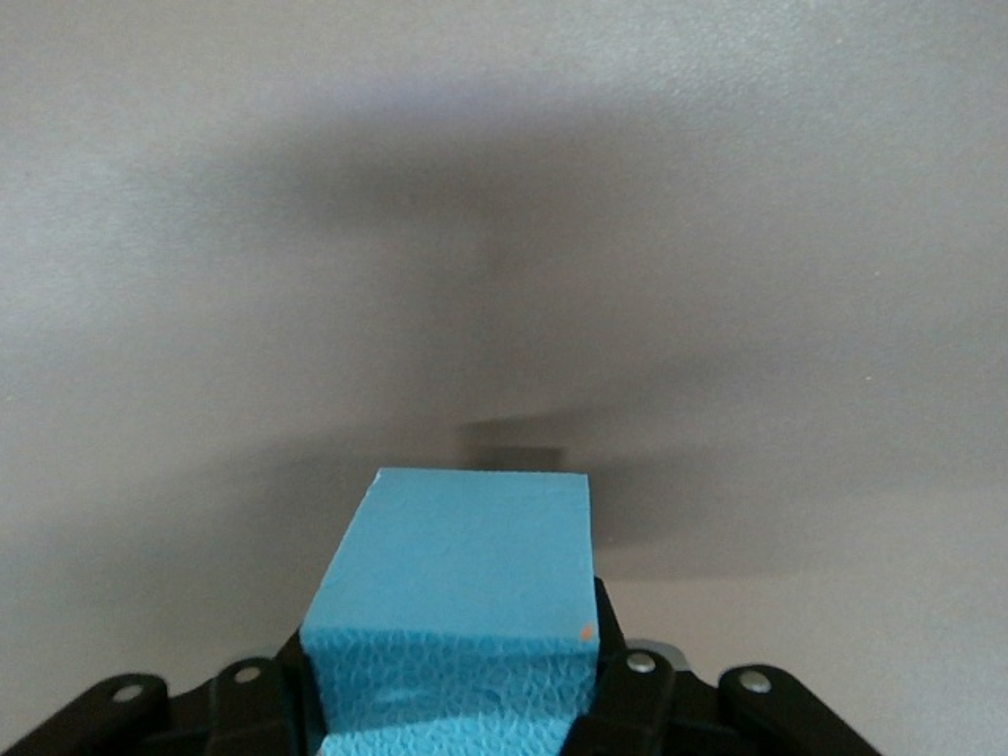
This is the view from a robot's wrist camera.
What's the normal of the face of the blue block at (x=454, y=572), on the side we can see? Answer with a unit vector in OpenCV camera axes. (-0.02, -0.92, -0.38)
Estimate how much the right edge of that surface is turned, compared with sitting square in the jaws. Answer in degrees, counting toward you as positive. 0
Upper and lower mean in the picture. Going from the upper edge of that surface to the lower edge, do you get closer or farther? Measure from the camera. closer
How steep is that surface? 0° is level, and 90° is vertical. 89°
